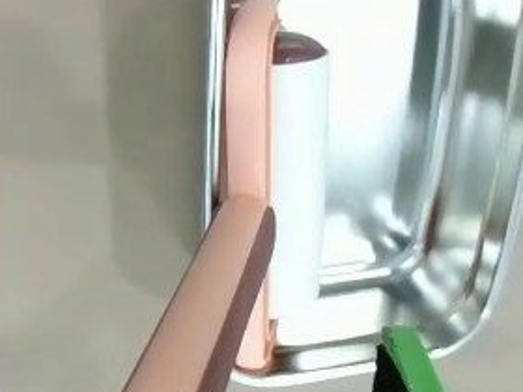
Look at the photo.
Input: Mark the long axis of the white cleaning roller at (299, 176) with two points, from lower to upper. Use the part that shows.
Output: (293, 319) and (302, 32)
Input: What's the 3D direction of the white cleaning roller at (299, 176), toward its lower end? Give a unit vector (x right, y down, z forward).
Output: x=-0.01, y=0.90, z=0.43
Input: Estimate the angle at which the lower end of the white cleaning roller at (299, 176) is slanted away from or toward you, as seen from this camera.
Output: Away by 25°
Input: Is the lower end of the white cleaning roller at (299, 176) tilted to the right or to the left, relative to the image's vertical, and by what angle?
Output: Left by 2°
